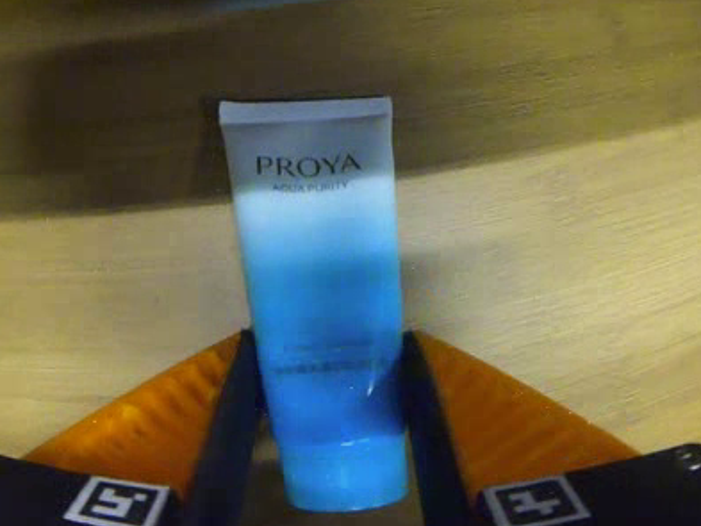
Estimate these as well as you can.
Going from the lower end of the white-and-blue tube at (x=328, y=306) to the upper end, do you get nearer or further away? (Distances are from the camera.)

nearer

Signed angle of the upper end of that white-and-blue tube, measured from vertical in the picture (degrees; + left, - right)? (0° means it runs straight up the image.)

5

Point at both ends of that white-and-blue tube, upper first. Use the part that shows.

(x=312, y=96) and (x=346, y=513)

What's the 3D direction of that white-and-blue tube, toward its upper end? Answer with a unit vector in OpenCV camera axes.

(-0.07, -0.99, -0.08)

